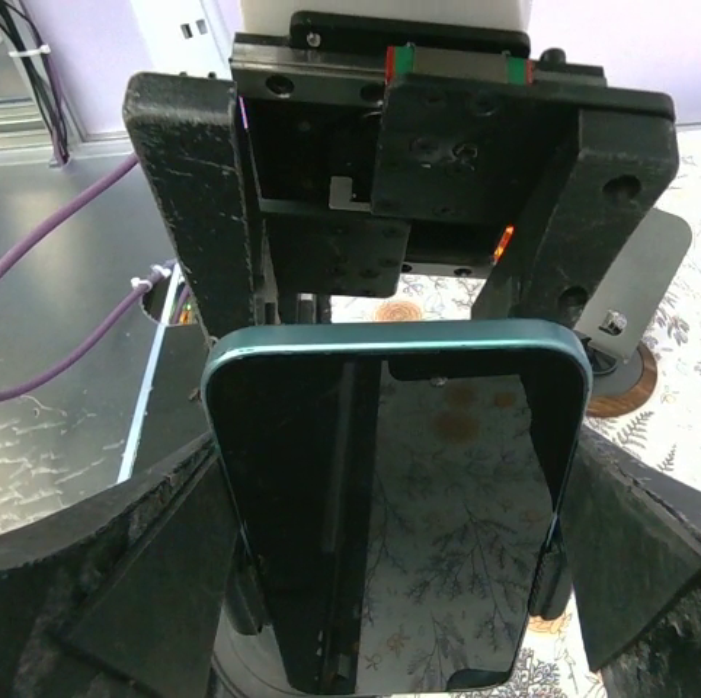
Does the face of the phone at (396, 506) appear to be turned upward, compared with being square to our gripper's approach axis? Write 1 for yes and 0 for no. 1
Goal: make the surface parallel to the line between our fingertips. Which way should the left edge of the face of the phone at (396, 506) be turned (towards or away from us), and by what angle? turn it away from us by 3 degrees
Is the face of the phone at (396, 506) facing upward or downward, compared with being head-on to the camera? down
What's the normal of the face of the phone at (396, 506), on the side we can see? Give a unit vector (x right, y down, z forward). x=-0.03, y=0.49, z=-0.87
